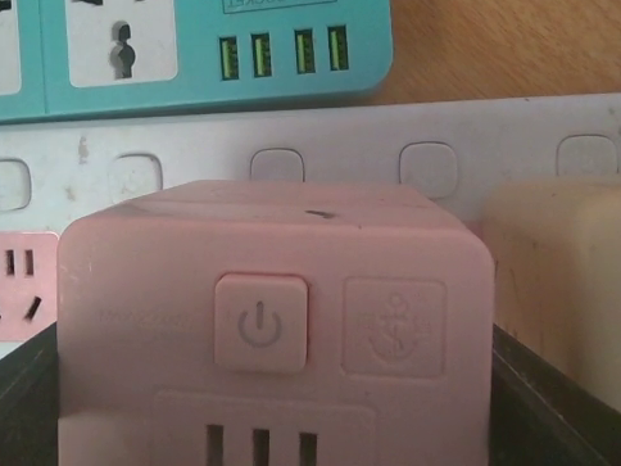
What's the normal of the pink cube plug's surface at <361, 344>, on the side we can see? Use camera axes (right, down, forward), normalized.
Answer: x=-0.04, y=0.17, z=-0.98
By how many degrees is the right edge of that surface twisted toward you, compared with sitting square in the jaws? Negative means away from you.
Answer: 6
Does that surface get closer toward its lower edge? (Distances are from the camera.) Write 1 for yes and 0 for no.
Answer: 0
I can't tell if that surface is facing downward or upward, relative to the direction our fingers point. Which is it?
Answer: upward
